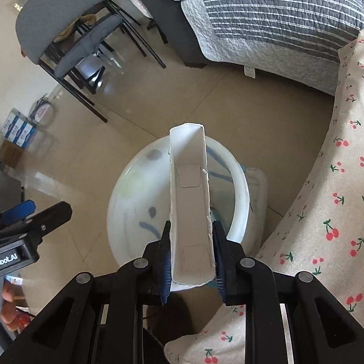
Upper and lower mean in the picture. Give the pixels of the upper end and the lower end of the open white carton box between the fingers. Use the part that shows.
(186, 123) and (194, 286)
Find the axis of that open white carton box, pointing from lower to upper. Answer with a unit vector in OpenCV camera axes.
x=-0.03, y=-0.93, z=0.38
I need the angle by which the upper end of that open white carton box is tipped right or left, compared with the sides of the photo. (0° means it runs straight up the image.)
3° left
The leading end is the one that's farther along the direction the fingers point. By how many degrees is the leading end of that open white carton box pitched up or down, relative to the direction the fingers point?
52° up
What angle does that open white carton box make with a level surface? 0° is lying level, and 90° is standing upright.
3°
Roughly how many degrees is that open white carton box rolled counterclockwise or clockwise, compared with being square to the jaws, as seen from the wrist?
4° counterclockwise
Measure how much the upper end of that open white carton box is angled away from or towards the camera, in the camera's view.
18° away from the camera
